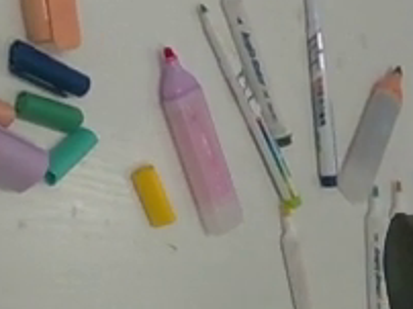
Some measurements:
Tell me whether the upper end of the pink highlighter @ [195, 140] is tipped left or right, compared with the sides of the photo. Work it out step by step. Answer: Ends: upper [164, 48]; lower [227, 231]
Result: left
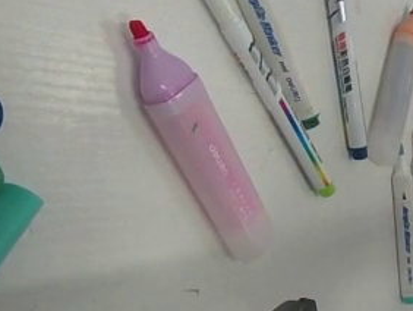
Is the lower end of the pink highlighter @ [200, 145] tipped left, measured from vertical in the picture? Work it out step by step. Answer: Ends: lower [259, 256]; upper [134, 19]
Result: no
